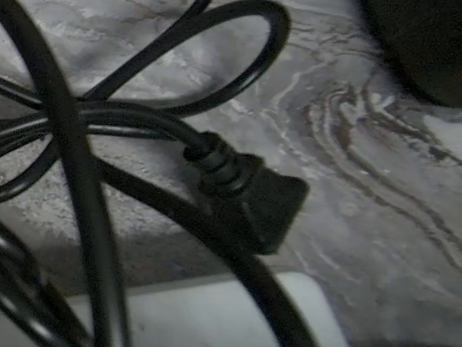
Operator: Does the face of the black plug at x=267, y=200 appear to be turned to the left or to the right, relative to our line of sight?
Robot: right
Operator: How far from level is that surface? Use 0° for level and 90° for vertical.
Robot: 22°
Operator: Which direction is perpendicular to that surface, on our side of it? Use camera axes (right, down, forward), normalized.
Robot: (0.72, -0.01, -0.69)
